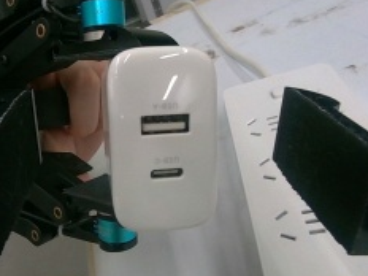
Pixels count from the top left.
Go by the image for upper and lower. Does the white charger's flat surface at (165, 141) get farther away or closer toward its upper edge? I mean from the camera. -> closer
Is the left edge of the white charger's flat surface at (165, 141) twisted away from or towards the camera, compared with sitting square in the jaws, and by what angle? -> towards the camera by 2 degrees
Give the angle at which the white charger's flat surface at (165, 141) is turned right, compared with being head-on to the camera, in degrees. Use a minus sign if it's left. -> 8
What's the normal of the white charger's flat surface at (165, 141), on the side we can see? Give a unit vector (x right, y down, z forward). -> [0.19, 0.15, -0.97]
